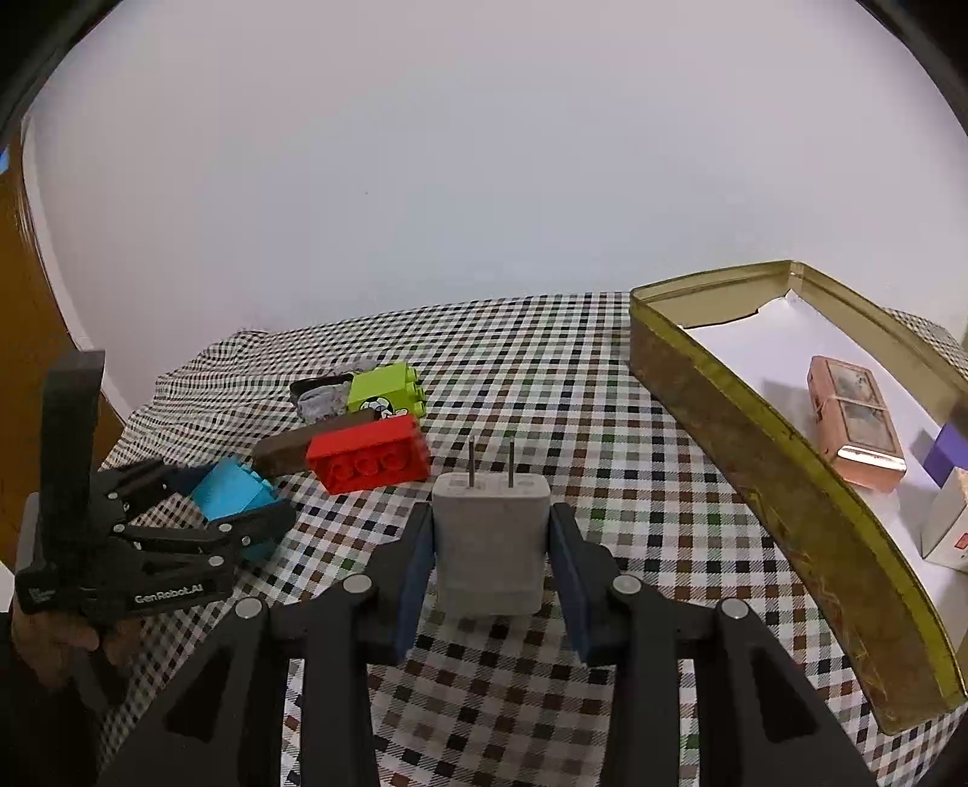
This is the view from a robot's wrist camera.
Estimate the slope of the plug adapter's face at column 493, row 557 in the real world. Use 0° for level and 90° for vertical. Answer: 57°
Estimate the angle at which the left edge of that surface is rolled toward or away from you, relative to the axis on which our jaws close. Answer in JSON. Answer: {"direction": "away", "degrees": 3}
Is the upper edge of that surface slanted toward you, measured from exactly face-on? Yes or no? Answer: yes
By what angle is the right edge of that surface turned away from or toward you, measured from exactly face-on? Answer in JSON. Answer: {"direction": "toward", "degrees": 2}
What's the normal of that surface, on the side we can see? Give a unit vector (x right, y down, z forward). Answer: x=-0.06, y=0.07, z=-1.00
